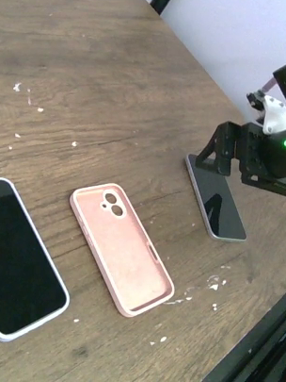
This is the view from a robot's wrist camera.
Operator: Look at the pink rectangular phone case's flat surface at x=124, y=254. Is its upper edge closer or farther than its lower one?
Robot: Farther.
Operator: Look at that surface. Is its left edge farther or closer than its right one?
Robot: Closer.
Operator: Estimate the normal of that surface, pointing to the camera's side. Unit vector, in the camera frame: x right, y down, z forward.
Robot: [0.51, -0.54, -0.67]
